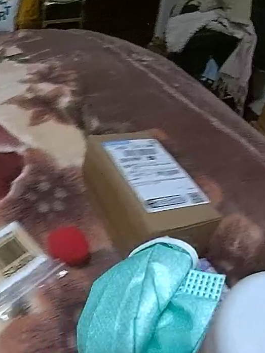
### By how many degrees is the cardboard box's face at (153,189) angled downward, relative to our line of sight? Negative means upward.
-51

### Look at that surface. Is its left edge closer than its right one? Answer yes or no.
Yes.

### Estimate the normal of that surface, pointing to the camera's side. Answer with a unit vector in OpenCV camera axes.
x=0.17, y=-0.79, z=-0.59

